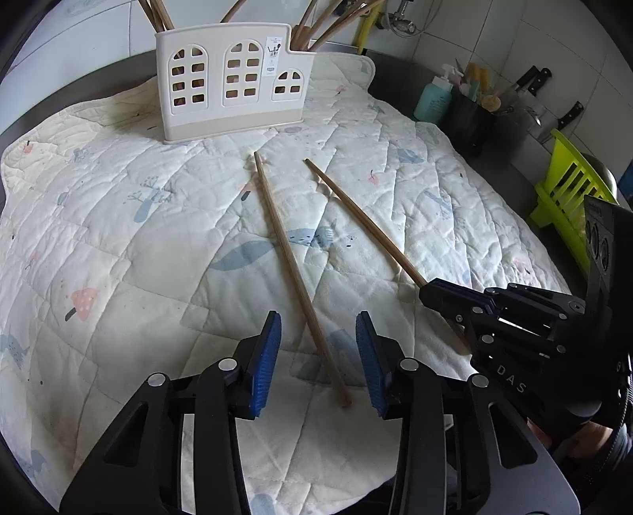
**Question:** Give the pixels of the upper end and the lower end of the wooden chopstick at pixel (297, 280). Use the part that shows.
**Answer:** (254, 152) and (346, 406)

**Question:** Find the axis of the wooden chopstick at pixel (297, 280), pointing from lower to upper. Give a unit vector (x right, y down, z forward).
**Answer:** x=-0.34, y=-0.81, z=0.47

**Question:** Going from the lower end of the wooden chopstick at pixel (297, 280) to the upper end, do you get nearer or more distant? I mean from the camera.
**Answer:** More distant

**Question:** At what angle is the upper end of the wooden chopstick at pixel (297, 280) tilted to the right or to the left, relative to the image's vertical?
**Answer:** 20 degrees left

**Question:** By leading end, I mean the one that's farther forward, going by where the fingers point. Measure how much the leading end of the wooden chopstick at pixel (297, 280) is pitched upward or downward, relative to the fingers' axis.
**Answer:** 44 degrees up

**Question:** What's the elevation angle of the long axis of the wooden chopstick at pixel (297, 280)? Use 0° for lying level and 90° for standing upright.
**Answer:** 1 degree

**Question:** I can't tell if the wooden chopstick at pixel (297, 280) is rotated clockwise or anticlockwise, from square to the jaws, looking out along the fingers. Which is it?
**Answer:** Anticlockwise

